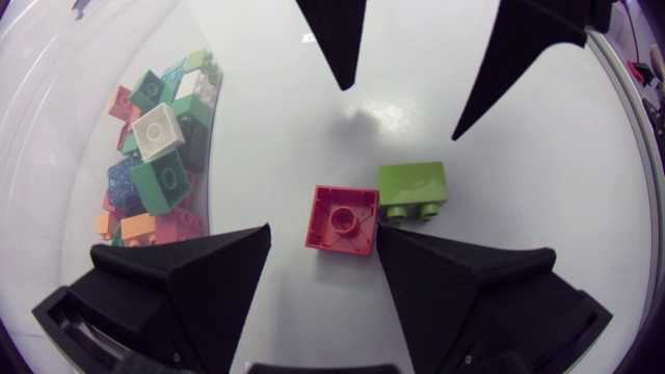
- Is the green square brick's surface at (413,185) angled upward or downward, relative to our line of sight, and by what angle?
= 17 degrees up.
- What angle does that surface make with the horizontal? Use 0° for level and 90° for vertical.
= 2 degrees.
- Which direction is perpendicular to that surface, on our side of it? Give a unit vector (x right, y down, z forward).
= (-0.20, -0.29, -0.94)
